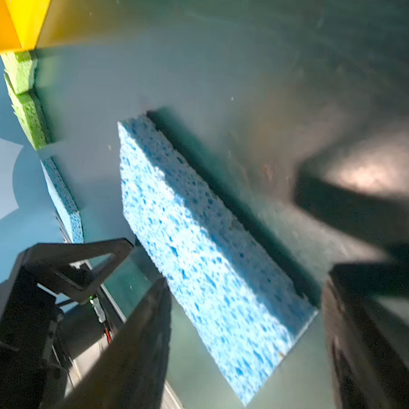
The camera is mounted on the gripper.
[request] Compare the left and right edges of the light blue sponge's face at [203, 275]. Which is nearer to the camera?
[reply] the right edge
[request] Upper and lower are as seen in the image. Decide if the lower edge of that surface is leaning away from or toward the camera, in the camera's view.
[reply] away from the camera
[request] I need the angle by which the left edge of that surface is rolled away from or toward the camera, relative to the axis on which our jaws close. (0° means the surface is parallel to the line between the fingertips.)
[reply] 46° away from the camera
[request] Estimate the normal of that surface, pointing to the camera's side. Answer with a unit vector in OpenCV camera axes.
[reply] (-0.78, 0.42, -0.46)
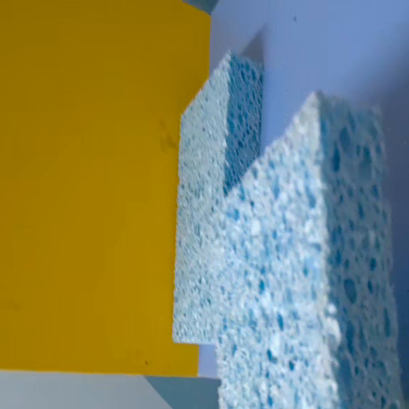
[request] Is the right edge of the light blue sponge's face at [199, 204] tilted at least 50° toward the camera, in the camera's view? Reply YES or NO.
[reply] YES
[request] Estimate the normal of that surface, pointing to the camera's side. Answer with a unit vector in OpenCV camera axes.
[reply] (-0.93, -0.18, -0.31)
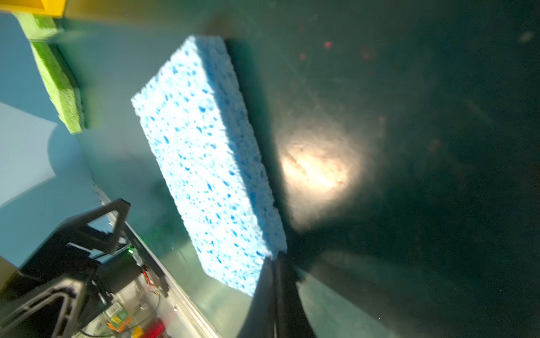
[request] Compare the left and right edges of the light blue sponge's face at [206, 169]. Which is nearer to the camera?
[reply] the right edge
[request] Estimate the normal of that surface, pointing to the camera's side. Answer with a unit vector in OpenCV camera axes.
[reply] (-0.56, 0.38, -0.74)
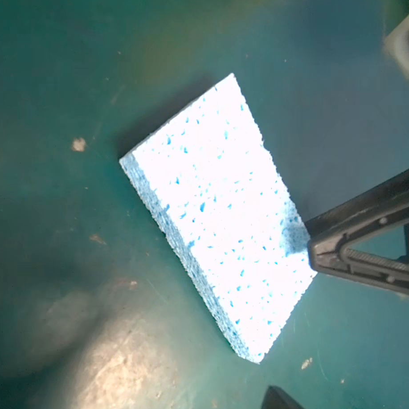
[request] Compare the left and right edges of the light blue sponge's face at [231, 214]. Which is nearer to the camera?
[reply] the left edge
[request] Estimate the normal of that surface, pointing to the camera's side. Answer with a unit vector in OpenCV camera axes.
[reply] (0.64, -0.07, -0.76)
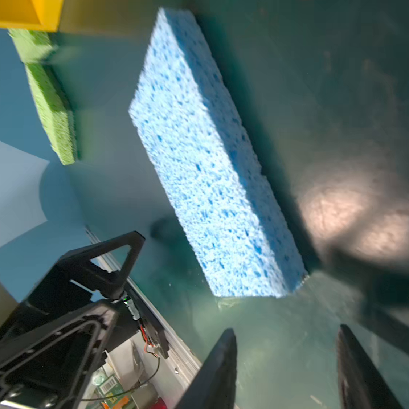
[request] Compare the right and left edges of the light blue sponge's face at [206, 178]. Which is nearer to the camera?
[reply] the right edge
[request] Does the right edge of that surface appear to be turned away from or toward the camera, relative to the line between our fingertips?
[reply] toward the camera
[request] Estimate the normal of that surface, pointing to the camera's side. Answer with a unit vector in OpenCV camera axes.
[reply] (-0.82, 0.34, -0.47)
